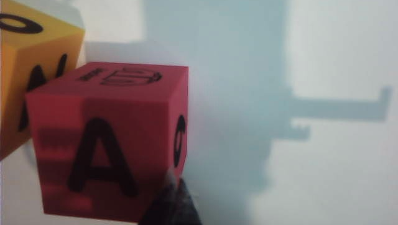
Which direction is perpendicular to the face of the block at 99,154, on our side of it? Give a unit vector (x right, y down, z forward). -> [-0.06, 0.40, -0.92]
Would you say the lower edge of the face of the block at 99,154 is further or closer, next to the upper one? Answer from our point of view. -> further
